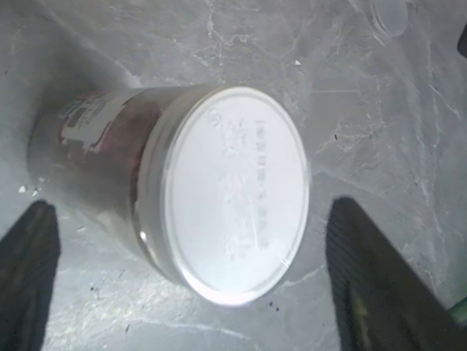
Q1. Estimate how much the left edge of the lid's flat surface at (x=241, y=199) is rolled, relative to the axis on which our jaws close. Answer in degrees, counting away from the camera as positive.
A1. -31

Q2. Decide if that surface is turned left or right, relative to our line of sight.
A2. right

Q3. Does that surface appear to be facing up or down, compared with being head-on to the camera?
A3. down

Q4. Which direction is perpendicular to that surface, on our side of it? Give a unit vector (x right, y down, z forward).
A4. [0.58, 0.13, -0.81]

